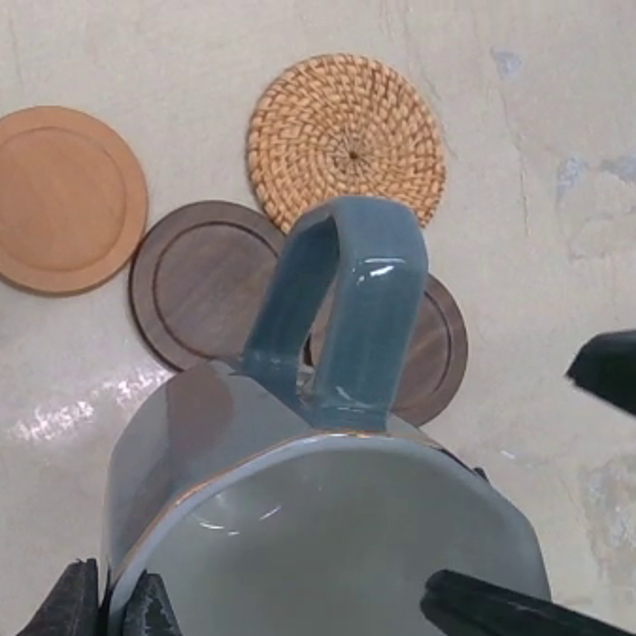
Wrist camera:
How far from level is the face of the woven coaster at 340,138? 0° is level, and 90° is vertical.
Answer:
0 degrees
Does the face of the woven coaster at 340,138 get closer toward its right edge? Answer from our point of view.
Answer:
no
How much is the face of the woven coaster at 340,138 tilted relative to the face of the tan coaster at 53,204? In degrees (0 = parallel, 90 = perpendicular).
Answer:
1 degree
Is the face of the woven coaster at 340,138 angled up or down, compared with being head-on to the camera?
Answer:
up
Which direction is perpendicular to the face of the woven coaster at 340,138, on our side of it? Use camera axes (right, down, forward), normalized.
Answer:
x=0.37, y=-0.19, z=-0.91
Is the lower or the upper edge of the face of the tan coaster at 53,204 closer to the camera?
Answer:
lower
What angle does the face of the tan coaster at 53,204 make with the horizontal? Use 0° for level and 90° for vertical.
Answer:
1 degree
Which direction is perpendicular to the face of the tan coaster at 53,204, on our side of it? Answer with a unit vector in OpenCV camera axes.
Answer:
x=0.37, y=-0.18, z=-0.91
